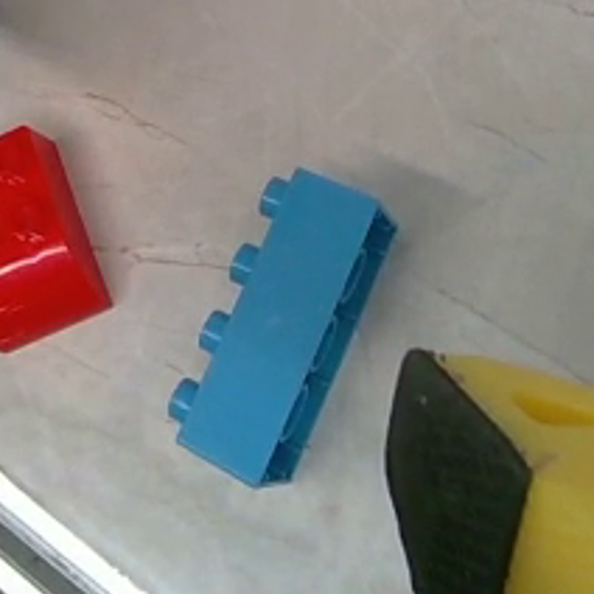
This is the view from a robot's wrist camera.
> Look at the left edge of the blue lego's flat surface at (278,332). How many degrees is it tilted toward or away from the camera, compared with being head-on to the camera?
away by 12°
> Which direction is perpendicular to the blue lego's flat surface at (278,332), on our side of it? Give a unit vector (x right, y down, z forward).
(-0.19, -0.10, -0.98)
